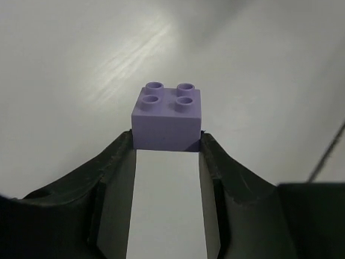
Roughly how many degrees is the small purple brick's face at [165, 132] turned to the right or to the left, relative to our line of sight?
left by 3°

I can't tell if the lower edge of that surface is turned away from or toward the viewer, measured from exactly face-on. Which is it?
away

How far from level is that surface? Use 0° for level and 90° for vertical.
43°

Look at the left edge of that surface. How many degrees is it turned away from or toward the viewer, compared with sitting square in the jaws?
away by 1°

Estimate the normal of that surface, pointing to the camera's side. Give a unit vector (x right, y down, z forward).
x=-0.03, y=0.60, z=-0.80

